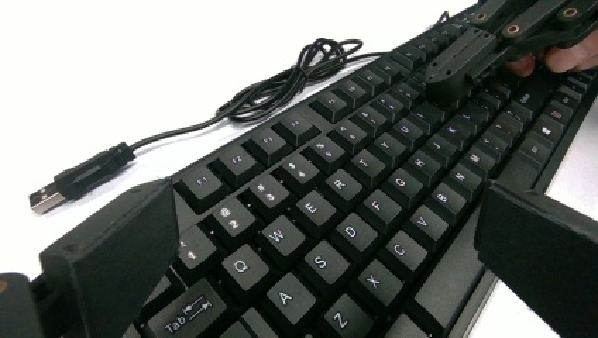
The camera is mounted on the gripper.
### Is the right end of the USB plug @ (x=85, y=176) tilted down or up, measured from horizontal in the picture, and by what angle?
up by 29°

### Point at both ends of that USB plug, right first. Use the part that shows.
(x=131, y=150) and (x=31, y=206)

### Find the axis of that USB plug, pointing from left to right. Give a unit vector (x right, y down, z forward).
x=0.72, y=-0.55, z=0.43

